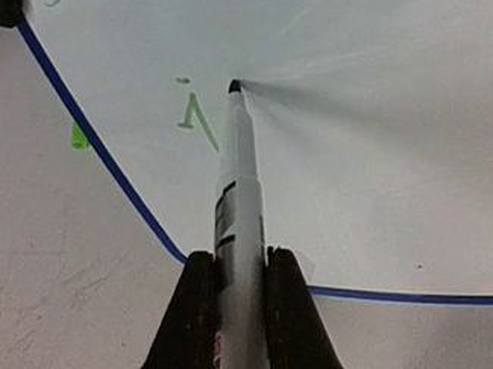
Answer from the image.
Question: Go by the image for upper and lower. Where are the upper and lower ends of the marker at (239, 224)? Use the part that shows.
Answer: (238, 81) and (240, 368)

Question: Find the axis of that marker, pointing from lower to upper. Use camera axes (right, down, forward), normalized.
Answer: (-0.02, -0.71, 0.70)

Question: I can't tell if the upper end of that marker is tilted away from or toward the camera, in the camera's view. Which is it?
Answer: away from the camera

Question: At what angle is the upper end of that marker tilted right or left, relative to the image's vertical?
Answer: 0 deg

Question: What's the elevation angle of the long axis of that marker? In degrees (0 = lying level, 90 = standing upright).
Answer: 17 deg

